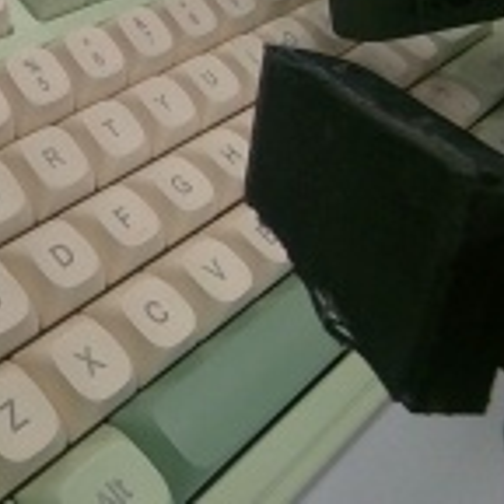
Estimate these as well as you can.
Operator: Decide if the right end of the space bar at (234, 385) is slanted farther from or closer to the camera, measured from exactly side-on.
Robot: Farther.
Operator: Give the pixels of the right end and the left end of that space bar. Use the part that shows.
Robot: (322, 304) and (147, 465)
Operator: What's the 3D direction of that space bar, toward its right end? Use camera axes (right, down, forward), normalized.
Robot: (0.53, -0.44, 0.72)
